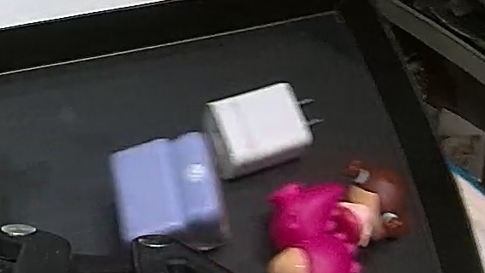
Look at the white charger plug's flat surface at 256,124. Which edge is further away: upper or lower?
upper
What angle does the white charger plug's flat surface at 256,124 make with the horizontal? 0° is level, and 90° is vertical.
2 degrees
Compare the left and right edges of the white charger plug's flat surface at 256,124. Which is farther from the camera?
right
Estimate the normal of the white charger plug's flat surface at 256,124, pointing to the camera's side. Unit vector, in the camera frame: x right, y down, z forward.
x=0.27, y=-0.47, z=-0.84
